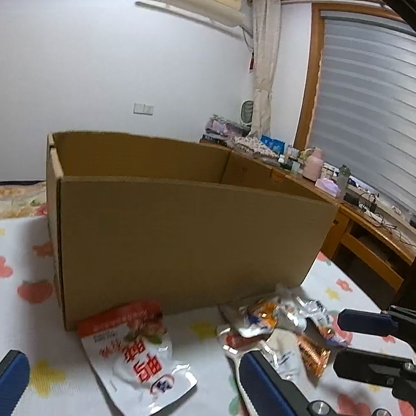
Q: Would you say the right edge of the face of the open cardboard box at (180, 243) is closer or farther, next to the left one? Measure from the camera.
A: Farther
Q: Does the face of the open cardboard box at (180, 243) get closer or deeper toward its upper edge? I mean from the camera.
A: Closer
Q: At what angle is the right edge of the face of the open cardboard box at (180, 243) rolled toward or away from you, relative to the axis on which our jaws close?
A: Away by 19°
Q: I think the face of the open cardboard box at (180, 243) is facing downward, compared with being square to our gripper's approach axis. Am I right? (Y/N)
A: Y
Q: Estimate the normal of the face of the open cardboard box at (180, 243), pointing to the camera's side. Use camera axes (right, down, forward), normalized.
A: x=0.52, y=0.45, z=-0.73
